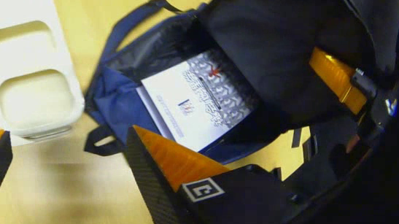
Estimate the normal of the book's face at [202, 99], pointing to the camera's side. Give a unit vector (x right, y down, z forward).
x=0.52, y=-0.19, z=-0.84
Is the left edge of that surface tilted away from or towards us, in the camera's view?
towards us
